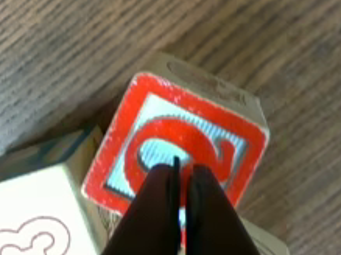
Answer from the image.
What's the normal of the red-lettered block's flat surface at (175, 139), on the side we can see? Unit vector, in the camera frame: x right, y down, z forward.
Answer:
x=-0.06, y=0.31, z=-0.95
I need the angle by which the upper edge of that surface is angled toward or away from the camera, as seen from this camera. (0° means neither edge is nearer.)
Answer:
19 degrees toward the camera
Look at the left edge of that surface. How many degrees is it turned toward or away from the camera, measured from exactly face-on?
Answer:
3 degrees away from the camera
